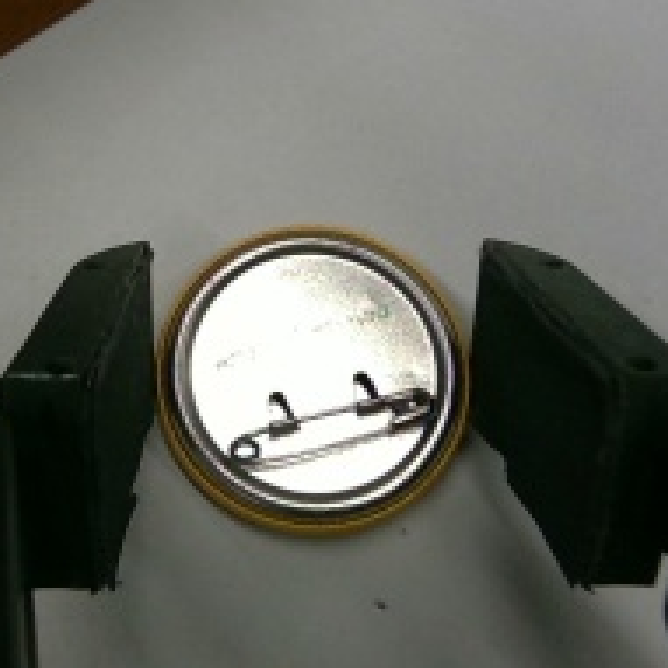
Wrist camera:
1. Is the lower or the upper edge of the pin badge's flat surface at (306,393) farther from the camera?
The upper edge
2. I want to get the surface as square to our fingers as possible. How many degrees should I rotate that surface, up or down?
Turn it down by 41 degrees
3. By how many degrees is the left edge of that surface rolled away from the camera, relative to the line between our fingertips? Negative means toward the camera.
0
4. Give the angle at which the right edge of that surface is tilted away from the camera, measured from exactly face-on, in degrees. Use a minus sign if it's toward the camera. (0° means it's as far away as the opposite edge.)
4
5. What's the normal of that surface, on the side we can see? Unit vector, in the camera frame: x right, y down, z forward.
[0.10, -0.31, -0.95]
